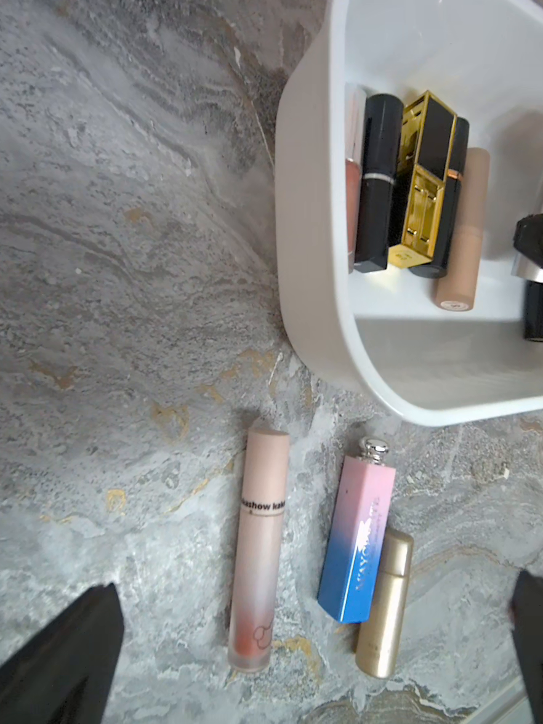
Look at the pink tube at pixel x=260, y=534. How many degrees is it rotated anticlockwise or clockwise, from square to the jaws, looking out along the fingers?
Clockwise by 7 deg.
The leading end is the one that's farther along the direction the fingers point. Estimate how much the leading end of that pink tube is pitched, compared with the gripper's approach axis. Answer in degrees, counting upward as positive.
62
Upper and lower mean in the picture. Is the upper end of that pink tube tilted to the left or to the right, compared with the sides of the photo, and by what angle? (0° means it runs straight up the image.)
Right by 5 deg.
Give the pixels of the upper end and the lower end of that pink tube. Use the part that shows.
x=270, y=419 and x=247, y=672
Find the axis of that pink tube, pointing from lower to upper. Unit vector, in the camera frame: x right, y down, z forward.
x=0.10, y=-1.00, z=0.01
